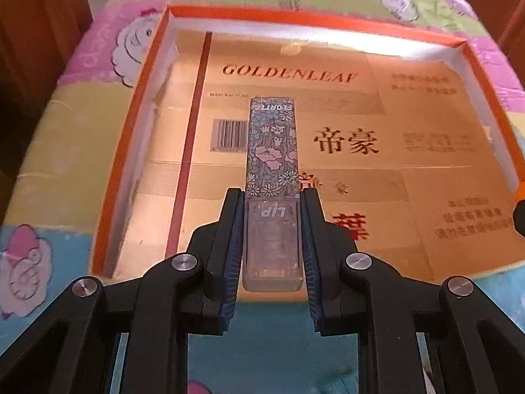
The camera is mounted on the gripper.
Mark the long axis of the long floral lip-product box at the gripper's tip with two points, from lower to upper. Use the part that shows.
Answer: <274, 291> and <273, 97>
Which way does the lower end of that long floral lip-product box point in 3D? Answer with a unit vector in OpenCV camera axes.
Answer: [-0.02, 0.87, -0.48]
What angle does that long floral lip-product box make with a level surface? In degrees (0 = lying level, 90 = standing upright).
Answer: 4°.
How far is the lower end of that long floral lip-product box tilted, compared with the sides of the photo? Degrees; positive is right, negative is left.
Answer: 0
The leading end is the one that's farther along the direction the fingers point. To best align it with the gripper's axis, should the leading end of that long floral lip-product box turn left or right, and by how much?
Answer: 0°.
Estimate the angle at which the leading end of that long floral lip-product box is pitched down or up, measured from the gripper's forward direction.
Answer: 31° up.
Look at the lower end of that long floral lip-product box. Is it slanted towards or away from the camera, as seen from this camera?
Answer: Towards.
